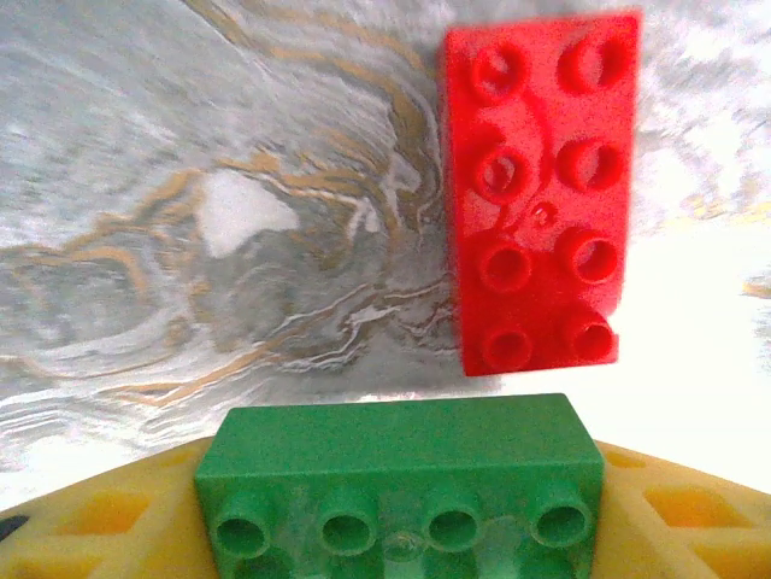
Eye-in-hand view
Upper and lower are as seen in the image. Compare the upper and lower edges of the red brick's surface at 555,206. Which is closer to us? upper
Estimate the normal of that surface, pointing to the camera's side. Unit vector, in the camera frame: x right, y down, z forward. x=-0.03, y=0.31, z=-0.95
